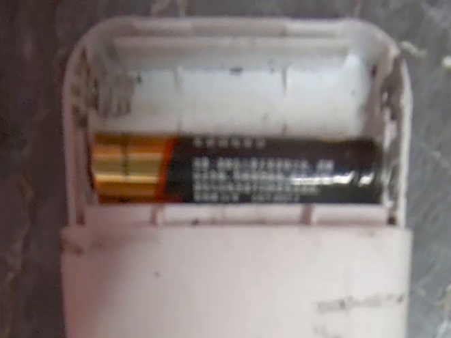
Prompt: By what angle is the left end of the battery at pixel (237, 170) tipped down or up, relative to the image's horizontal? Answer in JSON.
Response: {"direction": "up", "degrees": 2}

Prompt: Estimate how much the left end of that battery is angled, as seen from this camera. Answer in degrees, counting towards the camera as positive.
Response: 1

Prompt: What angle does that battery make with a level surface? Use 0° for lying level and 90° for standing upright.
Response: 1 deg

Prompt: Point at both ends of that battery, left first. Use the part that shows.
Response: (89, 167) and (385, 174)

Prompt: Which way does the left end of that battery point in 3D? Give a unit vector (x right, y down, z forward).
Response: [-1.00, -0.02, 0.01]

